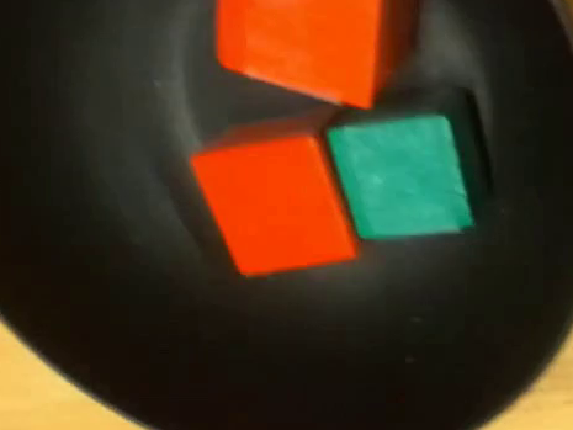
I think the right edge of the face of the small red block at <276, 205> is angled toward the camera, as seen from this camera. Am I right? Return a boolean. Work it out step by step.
Normal (right, down, forward): x=-0.31, y=0.37, z=-0.88
Result: true
